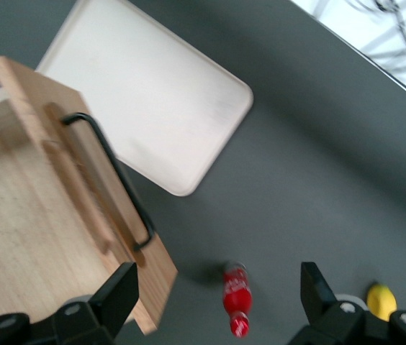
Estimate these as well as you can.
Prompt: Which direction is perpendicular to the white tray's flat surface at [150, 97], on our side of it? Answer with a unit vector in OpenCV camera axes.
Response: [-0.06, 0.10, -0.99]

